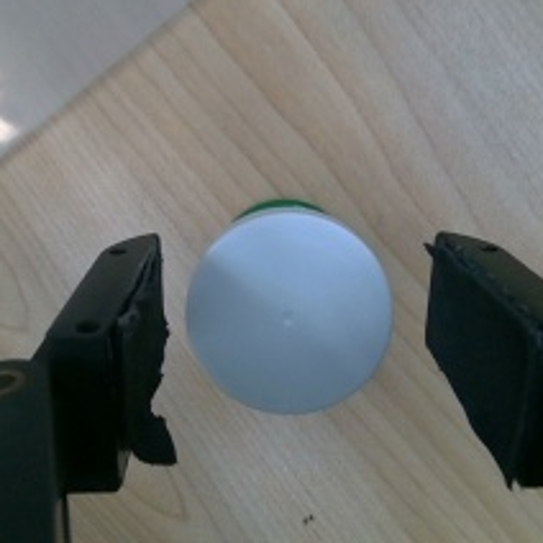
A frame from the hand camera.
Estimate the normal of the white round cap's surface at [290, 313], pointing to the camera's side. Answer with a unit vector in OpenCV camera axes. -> (0.01, 0.18, -0.98)
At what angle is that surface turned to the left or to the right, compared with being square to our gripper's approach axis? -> to the left by 2 degrees
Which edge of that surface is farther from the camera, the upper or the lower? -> the lower edge
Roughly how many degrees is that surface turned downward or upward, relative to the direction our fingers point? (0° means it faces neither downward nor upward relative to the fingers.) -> upward by 11 degrees
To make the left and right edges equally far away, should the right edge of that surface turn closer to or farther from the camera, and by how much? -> turn it closer to the camera by 3 degrees
